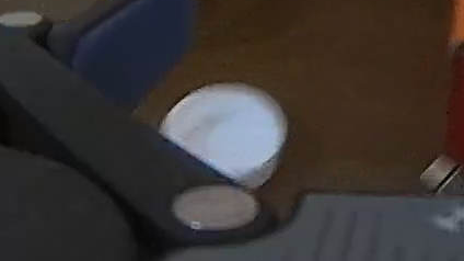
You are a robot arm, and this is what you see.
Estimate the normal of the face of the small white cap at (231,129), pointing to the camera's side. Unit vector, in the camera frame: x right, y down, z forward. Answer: [-0.06, -0.59, -0.80]
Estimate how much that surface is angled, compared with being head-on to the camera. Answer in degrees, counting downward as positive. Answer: -36
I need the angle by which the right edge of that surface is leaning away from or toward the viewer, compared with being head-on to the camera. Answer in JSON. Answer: {"direction": "toward", "degrees": 4}
